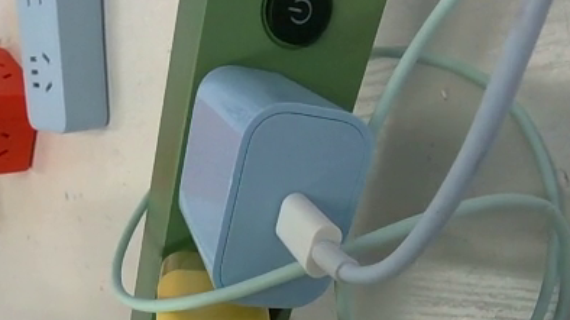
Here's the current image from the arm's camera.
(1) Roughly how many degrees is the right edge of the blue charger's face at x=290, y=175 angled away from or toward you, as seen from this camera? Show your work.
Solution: Normal (right, down, forward): x=0.15, y=0.27, z=-0.95
Result: away from me by 9°
